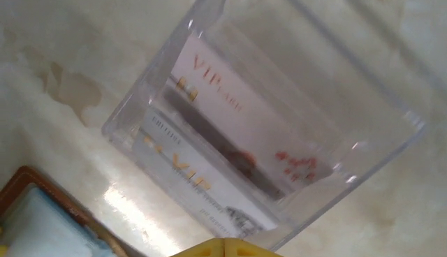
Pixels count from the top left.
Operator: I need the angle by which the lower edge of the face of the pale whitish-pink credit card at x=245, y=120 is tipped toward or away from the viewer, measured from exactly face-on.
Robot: Away from the viewer by 35 degrees
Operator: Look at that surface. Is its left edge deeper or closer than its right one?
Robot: Deeper
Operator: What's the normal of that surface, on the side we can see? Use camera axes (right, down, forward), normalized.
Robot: [-0.49, 0.53, -0.69]
